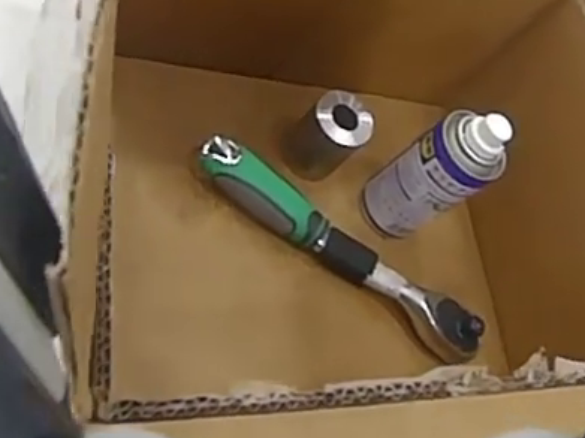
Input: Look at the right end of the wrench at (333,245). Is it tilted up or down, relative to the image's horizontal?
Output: down
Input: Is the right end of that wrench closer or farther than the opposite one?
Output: farther
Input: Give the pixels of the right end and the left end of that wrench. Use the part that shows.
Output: (477,351) and (200,147)
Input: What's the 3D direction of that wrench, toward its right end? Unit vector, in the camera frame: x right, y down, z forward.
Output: [0.79, 0.57, 0.21]
